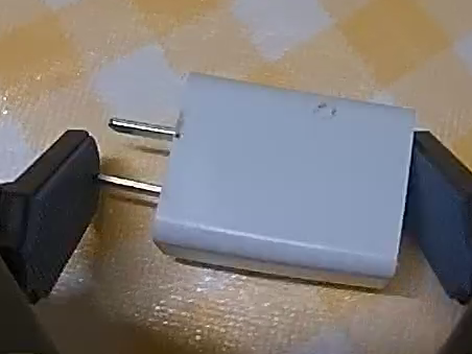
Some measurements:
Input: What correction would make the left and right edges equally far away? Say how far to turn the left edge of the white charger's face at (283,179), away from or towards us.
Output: 0 deg.
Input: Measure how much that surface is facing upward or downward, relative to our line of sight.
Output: 12 deg upward.
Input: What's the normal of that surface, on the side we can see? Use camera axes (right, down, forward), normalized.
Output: [-0.06, -0.21, -0.98]
